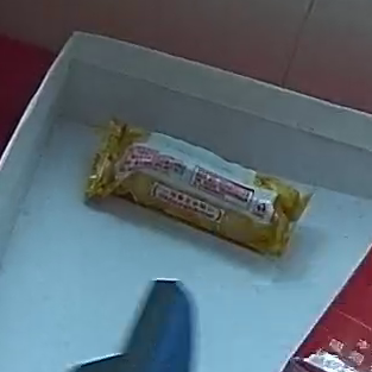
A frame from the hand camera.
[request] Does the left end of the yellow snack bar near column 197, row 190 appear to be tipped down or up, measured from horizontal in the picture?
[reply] Up.
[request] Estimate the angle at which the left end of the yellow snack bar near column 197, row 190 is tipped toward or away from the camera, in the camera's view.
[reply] 4 deg away from the camera.
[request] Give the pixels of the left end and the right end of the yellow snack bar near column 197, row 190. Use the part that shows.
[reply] column 96, row 151 and column 299, row 228
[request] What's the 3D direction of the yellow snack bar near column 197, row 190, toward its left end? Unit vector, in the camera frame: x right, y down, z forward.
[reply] [-0.93, -0.35, 0.08]
